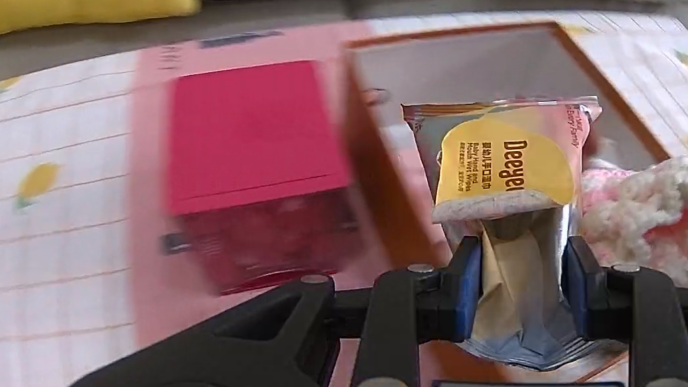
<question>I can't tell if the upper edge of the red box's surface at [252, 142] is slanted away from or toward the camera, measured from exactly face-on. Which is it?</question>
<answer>Away.</answer>
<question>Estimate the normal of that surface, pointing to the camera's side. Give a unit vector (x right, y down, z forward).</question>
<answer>[0.03, -0.55, -0.84]</answer>
